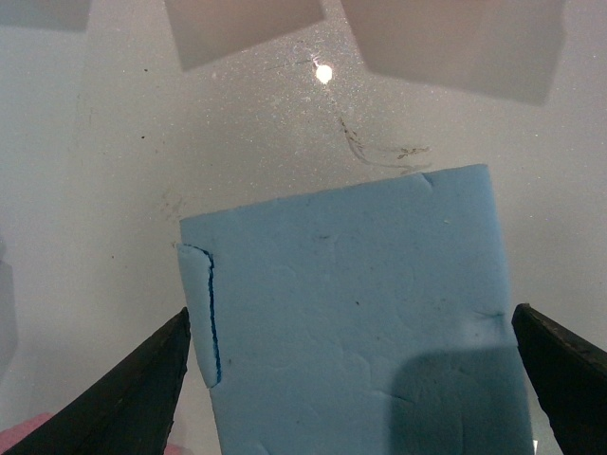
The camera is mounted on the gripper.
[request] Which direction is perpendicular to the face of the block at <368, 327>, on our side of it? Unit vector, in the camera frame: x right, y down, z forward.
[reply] x=-0.08, y=-0.05, z=-1.00
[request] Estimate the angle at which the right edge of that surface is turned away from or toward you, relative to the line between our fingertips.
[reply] 5 degrees toward
